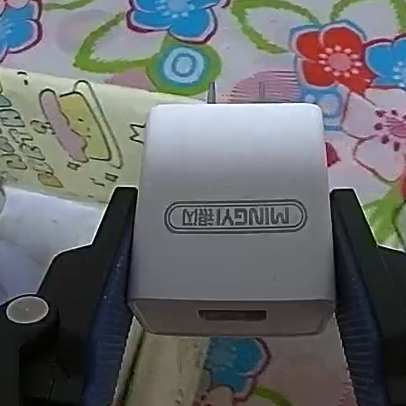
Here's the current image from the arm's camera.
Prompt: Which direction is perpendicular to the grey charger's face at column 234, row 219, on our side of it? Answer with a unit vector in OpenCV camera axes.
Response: (-0.09, -0.43, -0.90)

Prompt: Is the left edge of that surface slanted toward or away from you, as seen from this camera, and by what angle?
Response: Away by 3 degrees.

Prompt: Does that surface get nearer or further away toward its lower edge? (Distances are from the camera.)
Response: Nearer.

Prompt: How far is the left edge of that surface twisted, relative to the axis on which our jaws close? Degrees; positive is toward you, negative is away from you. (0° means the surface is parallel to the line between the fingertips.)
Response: -3

